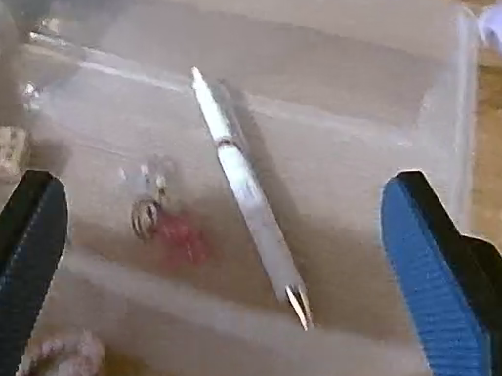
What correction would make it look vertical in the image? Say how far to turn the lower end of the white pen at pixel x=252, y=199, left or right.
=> turn it 22° left
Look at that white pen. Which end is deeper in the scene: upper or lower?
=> upper
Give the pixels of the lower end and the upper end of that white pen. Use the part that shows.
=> x=307, y=330 and x=198, y=67
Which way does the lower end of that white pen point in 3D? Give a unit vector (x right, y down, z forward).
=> [0.31, 0.76, -0.57]
